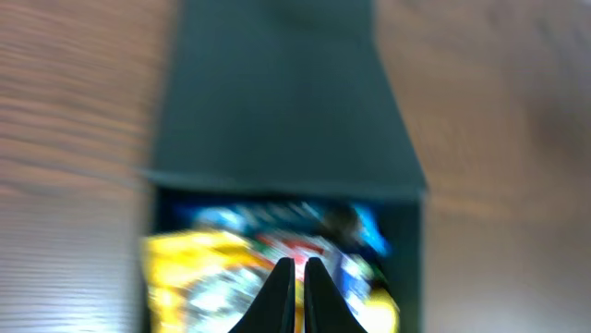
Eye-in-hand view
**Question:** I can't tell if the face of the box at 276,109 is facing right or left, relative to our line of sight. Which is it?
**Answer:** right

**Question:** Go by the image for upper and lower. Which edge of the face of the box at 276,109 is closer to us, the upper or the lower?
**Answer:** the lower edge

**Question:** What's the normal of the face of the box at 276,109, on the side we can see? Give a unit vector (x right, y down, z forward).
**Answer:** [0.30, -0.52, -0.80]

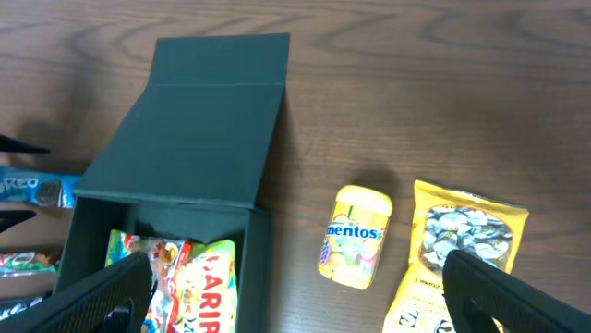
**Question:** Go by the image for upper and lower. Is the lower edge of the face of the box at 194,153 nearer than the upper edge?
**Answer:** yes

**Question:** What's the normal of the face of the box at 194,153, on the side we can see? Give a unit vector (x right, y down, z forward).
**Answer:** [-0.10, -0.62, -0.78]

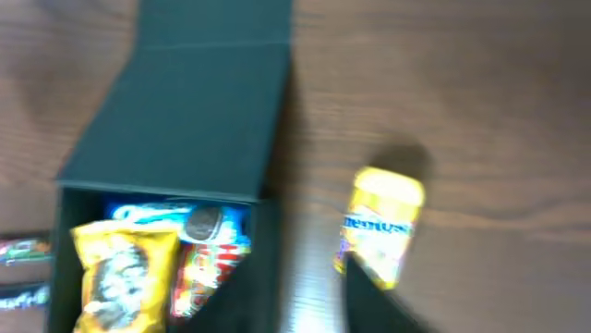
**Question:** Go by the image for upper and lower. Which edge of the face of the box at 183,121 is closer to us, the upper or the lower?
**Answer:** the lower edge

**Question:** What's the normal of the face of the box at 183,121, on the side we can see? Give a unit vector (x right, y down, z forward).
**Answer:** [-0.16, -0.49, -0.86]

